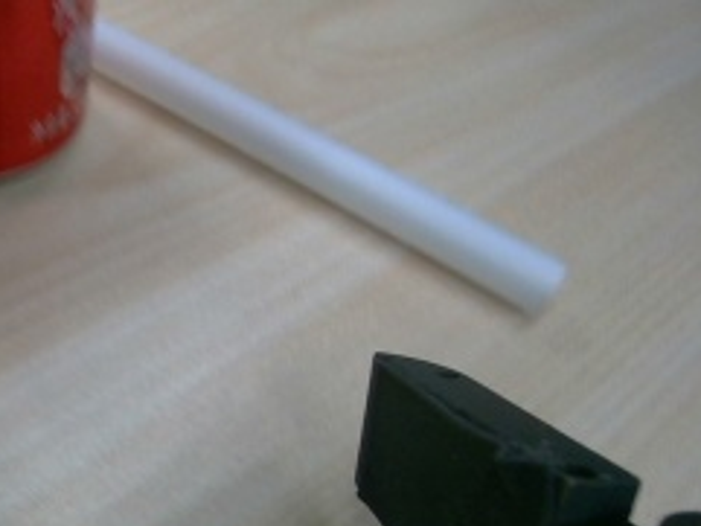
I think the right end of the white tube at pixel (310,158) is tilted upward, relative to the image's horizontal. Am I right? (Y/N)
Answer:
N
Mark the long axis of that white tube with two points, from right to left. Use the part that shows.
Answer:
(552,295) and (91,35)
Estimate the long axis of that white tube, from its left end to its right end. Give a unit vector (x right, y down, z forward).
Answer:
[0.84, 0.55, 0.00]
